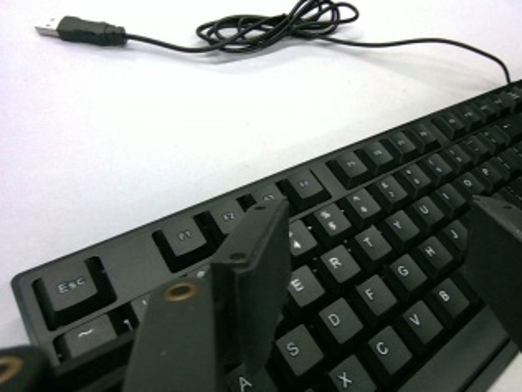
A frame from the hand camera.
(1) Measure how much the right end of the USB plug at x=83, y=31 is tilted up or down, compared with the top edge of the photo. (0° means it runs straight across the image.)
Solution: Down by 8 deg.
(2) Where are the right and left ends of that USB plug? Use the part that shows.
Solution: x=126, y=37 and x=34, y=24
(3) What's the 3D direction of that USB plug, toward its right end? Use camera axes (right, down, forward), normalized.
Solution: x=1.00, y=0.05, z=-0.01
